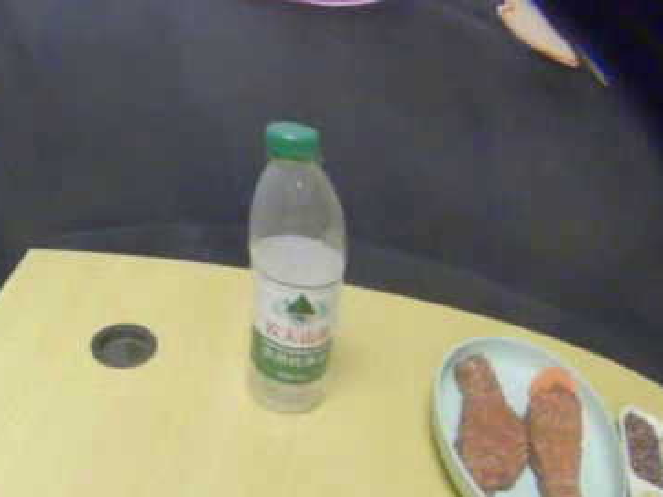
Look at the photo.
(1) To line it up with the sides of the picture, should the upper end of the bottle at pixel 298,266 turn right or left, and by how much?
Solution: Turn it 2 degrees left.
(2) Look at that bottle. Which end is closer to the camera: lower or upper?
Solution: Upper.
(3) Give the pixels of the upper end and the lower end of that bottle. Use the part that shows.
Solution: 292,122 and 281,411
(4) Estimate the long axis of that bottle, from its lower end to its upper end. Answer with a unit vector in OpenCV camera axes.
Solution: [0.12, -0.92, -0.37]
